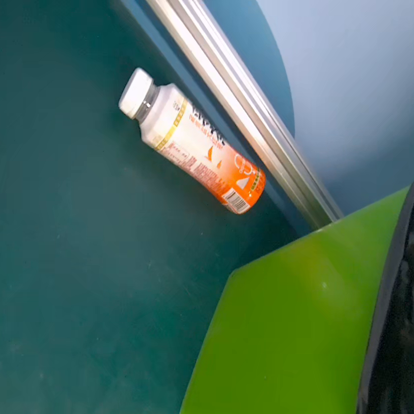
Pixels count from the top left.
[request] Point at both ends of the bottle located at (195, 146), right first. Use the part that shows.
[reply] (257, 201) and (126, 84)
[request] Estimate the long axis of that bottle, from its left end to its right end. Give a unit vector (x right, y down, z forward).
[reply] [0.74, 0.53, 0.41]
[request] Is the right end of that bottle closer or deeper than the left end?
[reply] deeper
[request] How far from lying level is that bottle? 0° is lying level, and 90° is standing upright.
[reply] 0°
